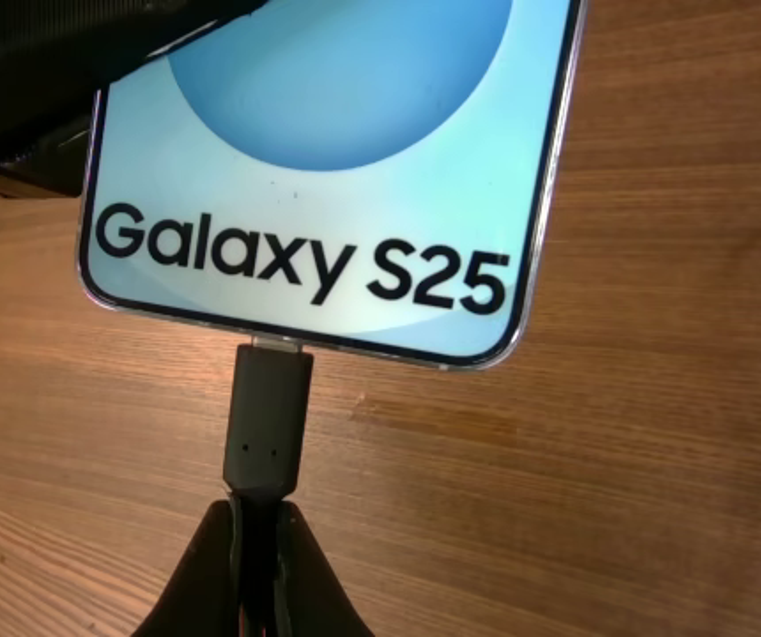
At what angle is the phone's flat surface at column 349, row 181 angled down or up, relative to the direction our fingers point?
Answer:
Up by 27 deg
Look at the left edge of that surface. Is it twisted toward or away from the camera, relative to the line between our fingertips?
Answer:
Away from the camera
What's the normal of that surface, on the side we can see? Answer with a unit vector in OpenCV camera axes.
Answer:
(-0.01, -0.04, -1.00)
